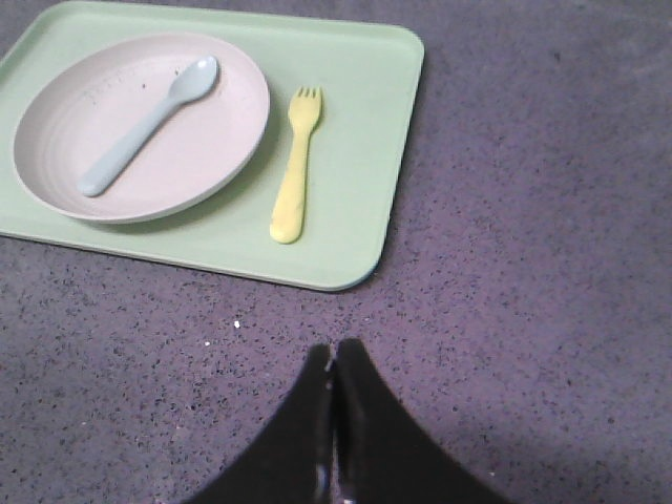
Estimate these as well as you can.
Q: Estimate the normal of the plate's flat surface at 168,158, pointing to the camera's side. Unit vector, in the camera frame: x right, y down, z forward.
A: x=-0.07, y=-0.54, z=-0.84
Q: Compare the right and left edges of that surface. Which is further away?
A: The left edge.
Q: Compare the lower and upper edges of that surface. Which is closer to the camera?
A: The lower edge.
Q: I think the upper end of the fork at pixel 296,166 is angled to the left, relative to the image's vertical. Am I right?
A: No.
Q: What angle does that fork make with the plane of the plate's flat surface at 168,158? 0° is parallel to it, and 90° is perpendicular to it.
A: 1 degree.
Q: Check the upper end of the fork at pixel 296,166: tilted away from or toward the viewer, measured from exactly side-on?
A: Away from the viewer.
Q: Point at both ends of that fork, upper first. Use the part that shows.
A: 309,85 and 284,243
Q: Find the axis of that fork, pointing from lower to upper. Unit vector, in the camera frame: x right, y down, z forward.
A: x=0.08, y=-0.85, z=0.52
